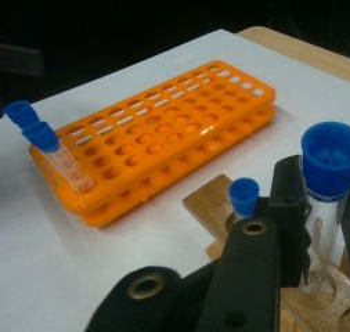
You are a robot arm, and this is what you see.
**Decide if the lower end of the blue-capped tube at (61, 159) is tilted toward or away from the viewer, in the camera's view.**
Away

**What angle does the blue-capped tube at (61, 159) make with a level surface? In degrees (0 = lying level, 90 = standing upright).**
83 degrees

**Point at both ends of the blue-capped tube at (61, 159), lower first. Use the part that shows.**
(88, 190) and (31, 123)

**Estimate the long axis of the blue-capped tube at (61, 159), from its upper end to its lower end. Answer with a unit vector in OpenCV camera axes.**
(0.23, 0.63, 0.74)

